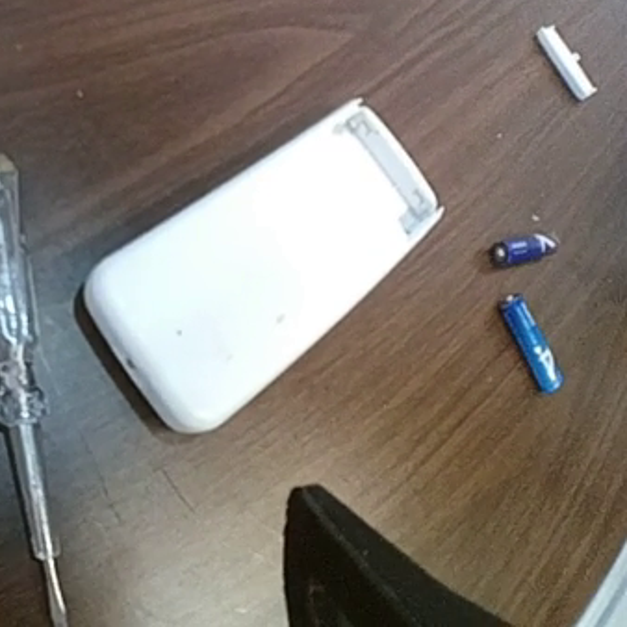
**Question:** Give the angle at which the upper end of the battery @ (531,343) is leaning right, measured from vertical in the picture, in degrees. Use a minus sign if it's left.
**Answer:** -27

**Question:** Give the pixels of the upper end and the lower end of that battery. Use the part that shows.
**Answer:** (507,297) and (555,391)

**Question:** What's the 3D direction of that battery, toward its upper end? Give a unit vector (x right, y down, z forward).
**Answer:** [-0.52, -0.85, -0.05]

